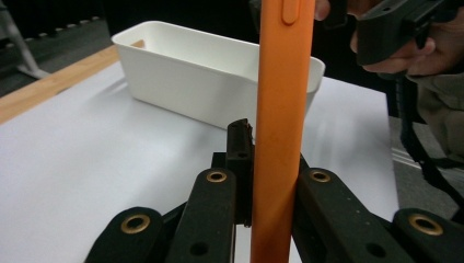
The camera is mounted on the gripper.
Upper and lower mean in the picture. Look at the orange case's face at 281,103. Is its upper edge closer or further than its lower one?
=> Closer
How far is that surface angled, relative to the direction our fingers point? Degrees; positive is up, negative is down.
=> 3
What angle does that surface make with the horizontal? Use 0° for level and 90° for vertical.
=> 62°
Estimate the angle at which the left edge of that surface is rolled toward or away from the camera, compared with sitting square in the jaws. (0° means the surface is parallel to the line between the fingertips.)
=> 1° away
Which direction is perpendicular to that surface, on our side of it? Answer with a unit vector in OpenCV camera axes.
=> [-0.02, 0.25, -0.97]
